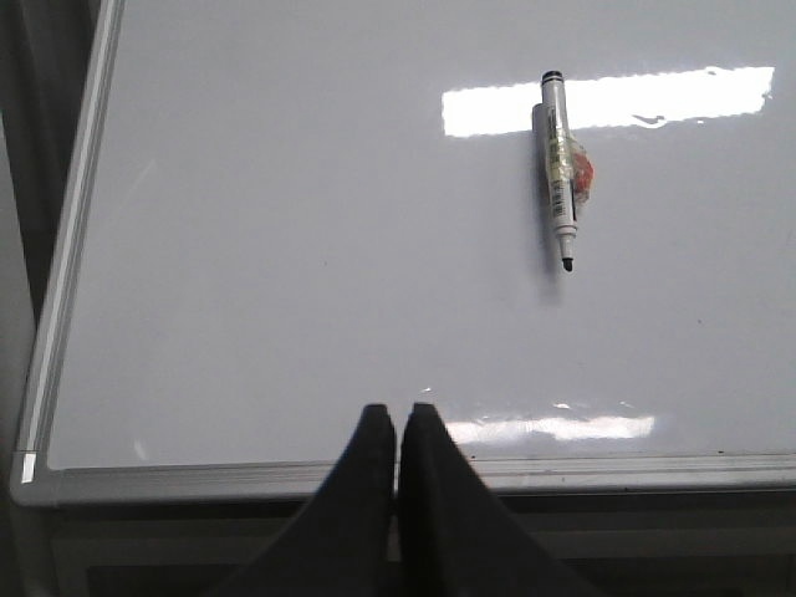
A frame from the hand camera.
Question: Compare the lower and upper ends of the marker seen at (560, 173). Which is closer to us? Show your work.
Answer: Ends: lower (570, 270); upper (550, 71)
Axis, upper to lower (right, down, forward): (0.00, 0.96, -0.29)
Result: the lower end

